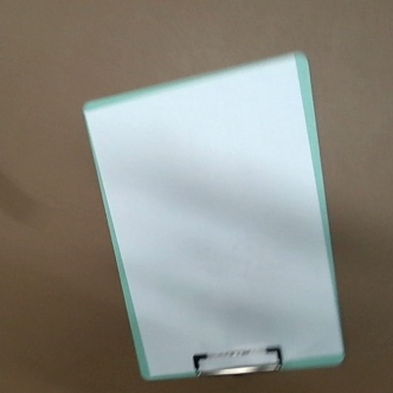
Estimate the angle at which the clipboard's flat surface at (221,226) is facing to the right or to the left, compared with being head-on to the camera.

5 degrees to the left.

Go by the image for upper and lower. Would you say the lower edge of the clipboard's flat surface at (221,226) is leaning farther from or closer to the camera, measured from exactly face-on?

Farther from the camera.

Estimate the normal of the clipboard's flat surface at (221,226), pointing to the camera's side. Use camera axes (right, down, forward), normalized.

x=-0.14, y=0.11, z=-0.98

